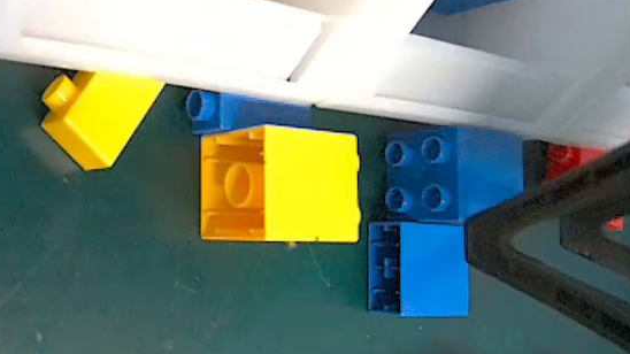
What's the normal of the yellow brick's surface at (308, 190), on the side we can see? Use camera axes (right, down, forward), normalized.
[0.71, -0.06, -0.70]
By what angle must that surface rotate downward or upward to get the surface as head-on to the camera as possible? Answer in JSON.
{"turn": "down", "degrees": 4}
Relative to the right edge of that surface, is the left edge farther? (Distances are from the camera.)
no
